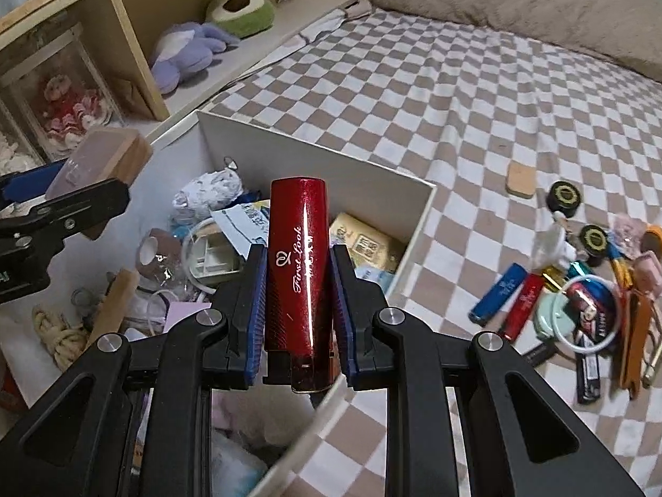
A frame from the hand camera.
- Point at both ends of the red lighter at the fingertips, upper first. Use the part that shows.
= x=301, y=177 and x=297, y=392
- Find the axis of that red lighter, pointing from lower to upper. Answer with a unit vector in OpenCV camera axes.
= [-0.03, -0.94, 0.34]
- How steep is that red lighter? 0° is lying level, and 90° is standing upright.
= 11°
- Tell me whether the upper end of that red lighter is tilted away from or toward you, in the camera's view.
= away from me
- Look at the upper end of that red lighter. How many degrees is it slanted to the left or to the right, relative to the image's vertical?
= to the right by 1°
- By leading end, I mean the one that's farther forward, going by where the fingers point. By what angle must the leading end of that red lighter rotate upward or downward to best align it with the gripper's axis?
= turn it downward by 42°
